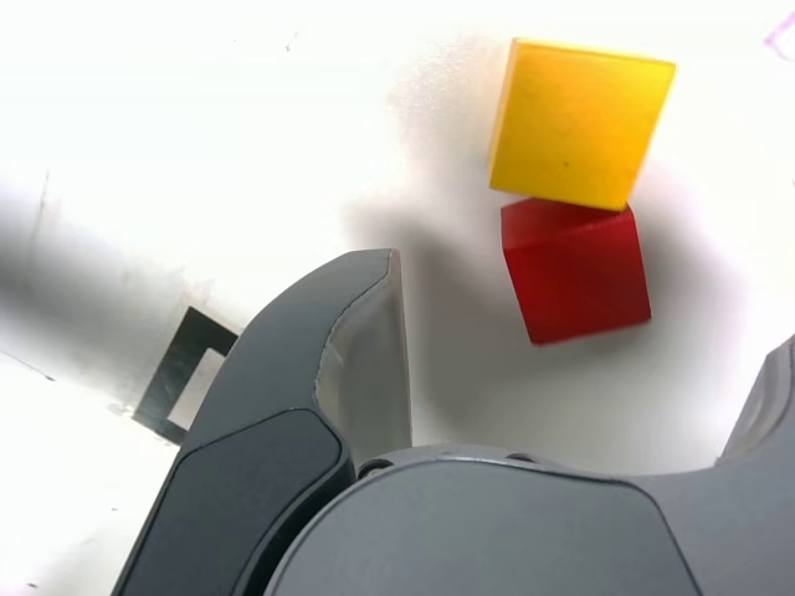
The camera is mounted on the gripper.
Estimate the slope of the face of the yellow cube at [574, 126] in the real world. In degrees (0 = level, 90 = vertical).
4°
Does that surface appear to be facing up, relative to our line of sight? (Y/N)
N
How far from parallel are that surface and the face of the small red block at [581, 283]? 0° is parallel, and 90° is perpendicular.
4°
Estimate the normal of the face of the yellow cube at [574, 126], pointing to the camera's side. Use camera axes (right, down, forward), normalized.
[-0.20, 0.55, -0.81]
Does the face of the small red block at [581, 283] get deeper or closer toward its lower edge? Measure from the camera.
Deeper
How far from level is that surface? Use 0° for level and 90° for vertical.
0°
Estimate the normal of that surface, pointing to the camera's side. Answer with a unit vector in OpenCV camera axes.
[-0.16, 0.51, -0.84]
